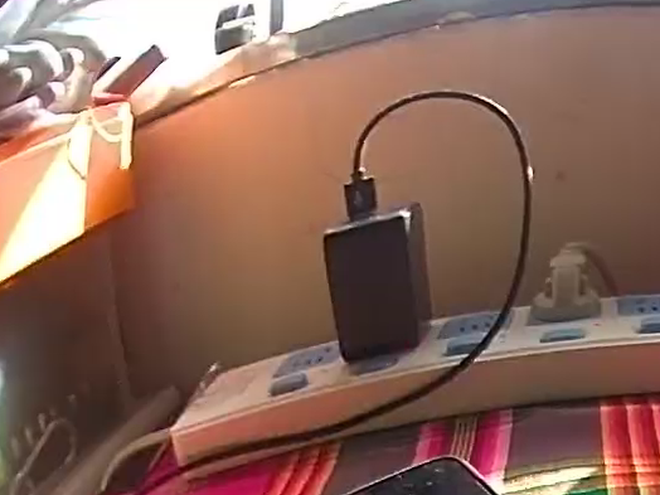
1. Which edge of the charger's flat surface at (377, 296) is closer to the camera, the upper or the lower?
The upper edge
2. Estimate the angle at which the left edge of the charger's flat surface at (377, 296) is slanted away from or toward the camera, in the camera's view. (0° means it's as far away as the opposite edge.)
8 degrees away from the camera
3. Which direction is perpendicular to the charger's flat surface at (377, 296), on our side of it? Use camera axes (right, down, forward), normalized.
x=-0.19, y=0.23, z=-0.96
